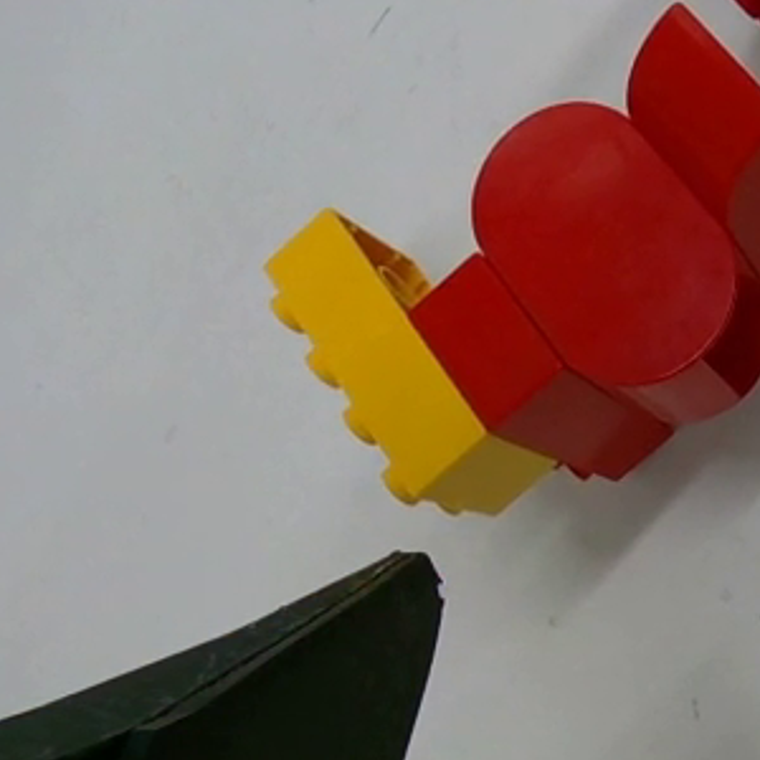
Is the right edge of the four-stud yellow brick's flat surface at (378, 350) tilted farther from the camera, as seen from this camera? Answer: No
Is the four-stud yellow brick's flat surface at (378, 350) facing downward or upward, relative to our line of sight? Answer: Upward
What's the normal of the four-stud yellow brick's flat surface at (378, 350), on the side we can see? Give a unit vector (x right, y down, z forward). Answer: [-0.57, -0.23, -0.79]
